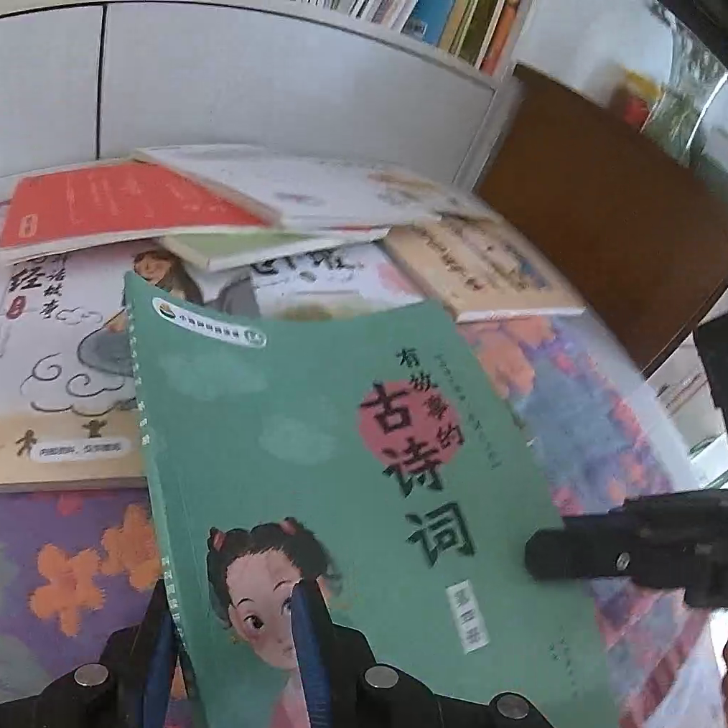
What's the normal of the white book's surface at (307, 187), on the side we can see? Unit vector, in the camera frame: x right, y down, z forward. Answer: (0.33, -0.77, -0.54)
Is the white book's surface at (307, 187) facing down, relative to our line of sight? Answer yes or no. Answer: No
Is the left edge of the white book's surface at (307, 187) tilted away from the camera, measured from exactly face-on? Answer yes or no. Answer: No
